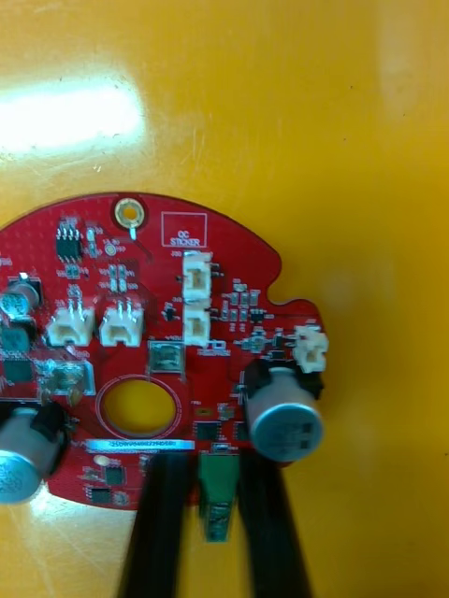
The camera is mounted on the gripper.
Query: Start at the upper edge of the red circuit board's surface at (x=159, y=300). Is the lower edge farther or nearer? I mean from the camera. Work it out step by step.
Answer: Normal (right, down, forward): (0.09, 0.26, -0.96)
Result: Farther
